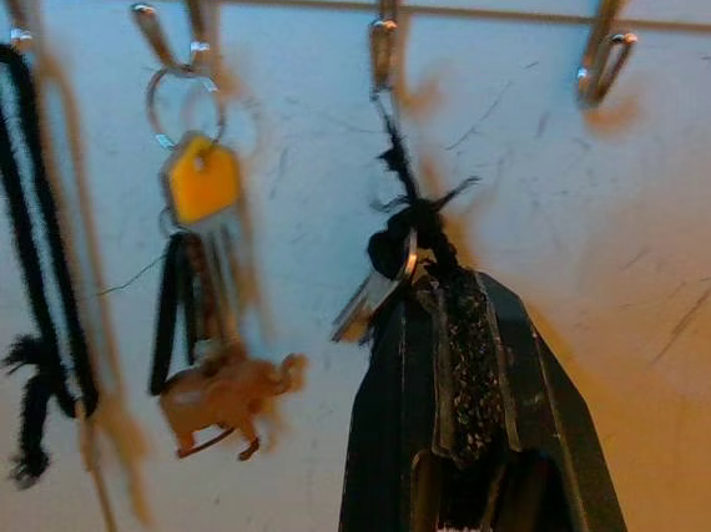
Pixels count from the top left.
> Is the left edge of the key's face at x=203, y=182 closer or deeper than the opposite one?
Closer
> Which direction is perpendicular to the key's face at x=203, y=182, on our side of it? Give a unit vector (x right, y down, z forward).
(0.83, 0.13, -0.54)
